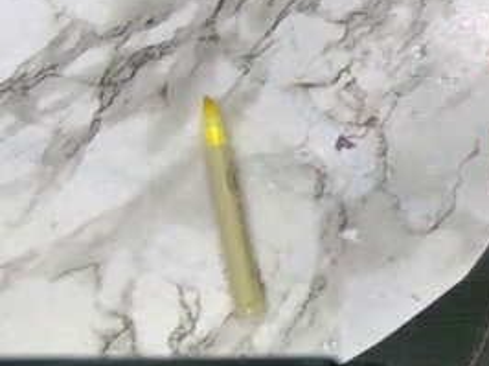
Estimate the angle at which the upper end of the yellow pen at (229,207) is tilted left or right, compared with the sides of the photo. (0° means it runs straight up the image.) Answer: left by 11°
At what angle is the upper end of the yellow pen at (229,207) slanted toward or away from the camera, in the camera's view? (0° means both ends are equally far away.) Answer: away by 13°
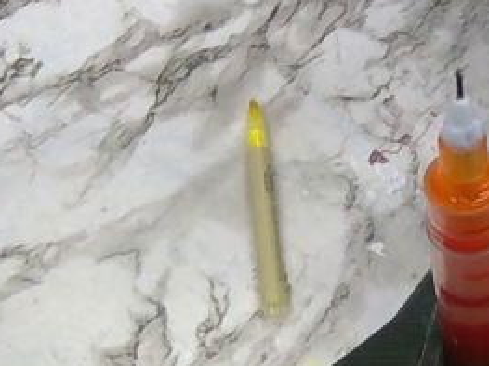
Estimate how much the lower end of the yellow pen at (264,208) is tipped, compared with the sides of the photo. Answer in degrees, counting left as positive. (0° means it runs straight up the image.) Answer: -6
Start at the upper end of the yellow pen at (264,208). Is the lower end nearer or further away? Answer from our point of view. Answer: nearer
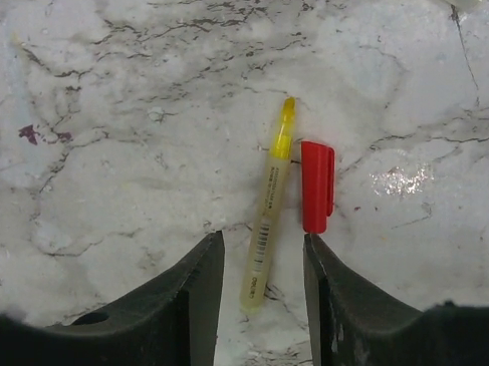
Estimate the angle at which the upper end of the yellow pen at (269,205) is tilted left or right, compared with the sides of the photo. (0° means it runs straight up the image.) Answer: right by 11°
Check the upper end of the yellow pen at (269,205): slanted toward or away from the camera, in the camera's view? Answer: toward
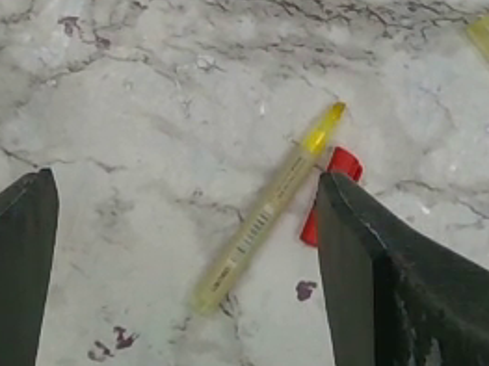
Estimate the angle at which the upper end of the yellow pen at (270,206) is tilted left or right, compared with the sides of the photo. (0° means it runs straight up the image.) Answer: right by 34°
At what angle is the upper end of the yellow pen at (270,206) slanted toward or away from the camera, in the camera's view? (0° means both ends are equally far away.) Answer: toward by 1°
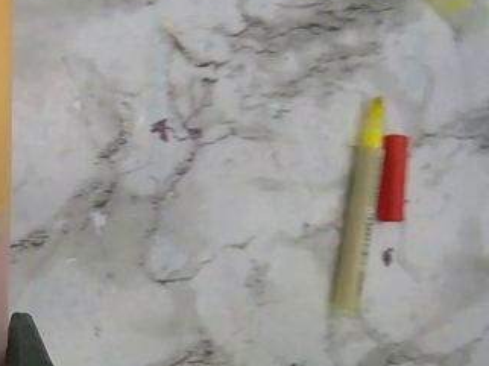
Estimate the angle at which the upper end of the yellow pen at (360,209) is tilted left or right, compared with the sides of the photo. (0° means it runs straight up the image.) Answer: right by 9°
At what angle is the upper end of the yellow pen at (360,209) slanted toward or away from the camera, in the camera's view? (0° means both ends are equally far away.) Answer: away by 9°
